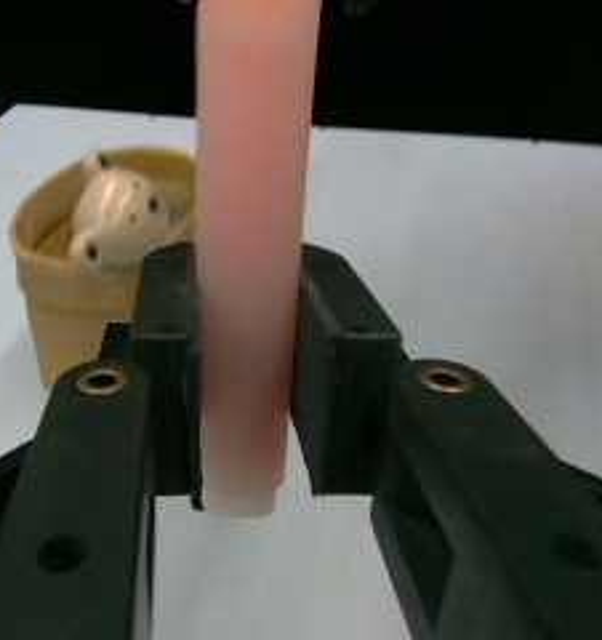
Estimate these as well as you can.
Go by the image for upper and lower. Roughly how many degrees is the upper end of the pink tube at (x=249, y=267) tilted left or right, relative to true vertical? 7 deg right
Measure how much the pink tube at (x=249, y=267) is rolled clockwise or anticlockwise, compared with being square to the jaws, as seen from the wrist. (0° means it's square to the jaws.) 0 deg
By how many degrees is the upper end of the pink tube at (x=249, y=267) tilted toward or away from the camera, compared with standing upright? 27 deg away from the camera
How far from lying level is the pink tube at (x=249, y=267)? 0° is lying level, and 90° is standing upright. 62 deg
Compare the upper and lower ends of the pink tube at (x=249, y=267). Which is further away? The lower end
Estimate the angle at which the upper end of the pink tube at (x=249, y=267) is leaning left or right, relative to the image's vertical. 2 deg right
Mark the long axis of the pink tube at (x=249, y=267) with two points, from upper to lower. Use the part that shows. (x=258, y=0) and (x=241, y=514)
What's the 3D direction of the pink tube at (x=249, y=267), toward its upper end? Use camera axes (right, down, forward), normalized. (0.06, -0.95, -0.29)
